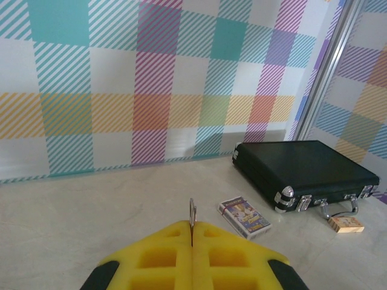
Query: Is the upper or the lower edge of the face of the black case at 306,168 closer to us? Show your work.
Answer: Normal (right, down, forward): [0.17, -0.87, -0.46]
Result: lower
